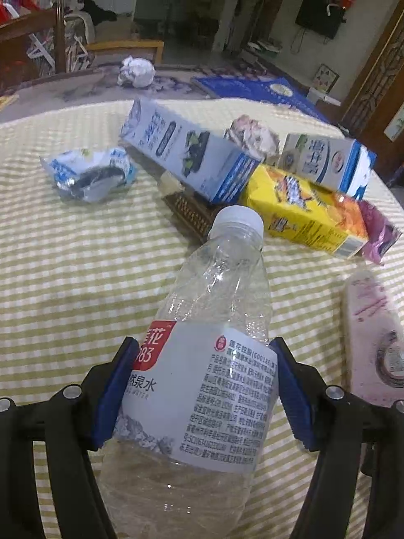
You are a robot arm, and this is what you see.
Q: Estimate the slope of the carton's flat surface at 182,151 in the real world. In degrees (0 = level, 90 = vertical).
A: 59 degrees.
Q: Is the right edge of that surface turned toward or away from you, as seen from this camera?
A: Toward.
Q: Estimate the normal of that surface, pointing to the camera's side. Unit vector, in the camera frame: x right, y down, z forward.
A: (-0.57, 0.14, -0.81)
